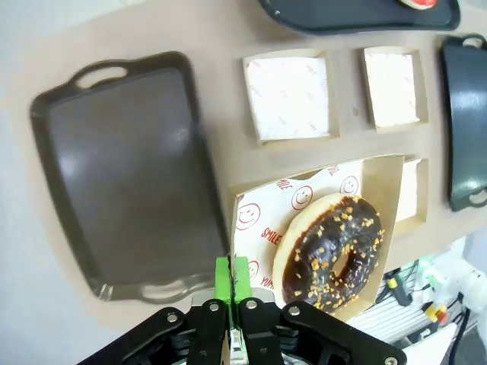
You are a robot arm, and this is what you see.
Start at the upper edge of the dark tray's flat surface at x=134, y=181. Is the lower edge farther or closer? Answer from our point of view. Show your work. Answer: Normal (right, down, forward): x=0.11, y=0.25, z=-0.96
Result: farther
